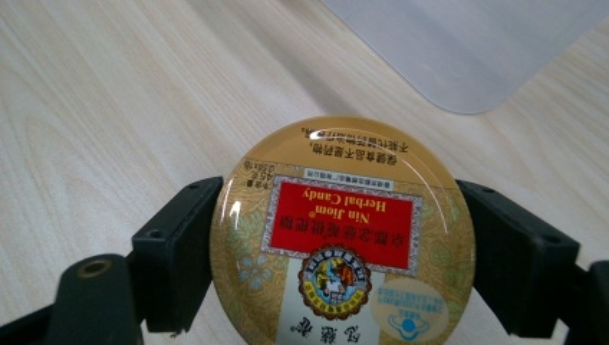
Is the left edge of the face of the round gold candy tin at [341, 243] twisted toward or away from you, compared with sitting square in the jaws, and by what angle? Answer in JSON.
{"direction": "away", "degrees": 2}
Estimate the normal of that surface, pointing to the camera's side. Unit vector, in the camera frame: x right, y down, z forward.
(-0.03, -0.21, -0.98)
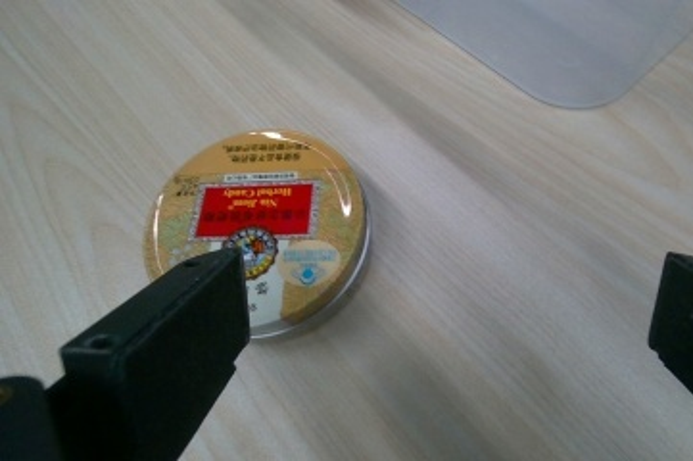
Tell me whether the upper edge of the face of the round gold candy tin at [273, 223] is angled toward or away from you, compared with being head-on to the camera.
away
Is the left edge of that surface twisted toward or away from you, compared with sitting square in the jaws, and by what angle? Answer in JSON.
{"direction": "away", "degrees": 3}
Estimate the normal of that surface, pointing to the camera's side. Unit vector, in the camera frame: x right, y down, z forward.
(-0.17, -0.42, -0.89)
